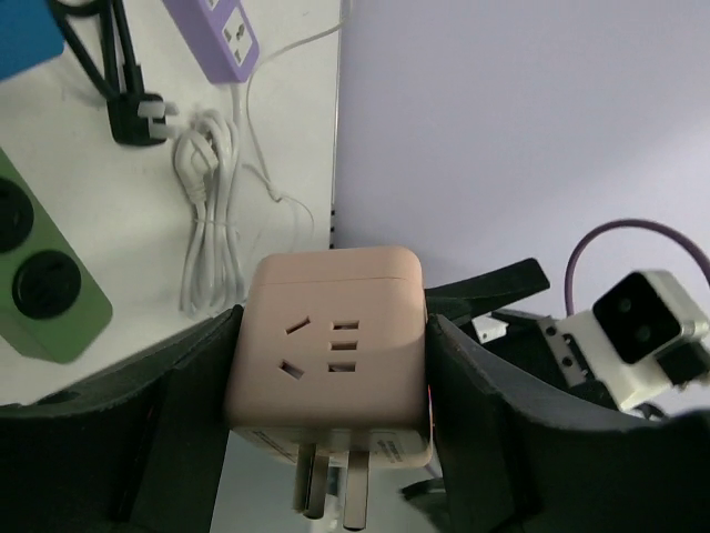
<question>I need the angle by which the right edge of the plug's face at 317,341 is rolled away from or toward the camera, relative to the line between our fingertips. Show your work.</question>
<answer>Normal (right, down, forward): (-0.14, -0.54, -0.83)
Line between the fingertips: (1.00, 0.01, 0.00)
Result: Toward the camera by 8 degrees.</answer>
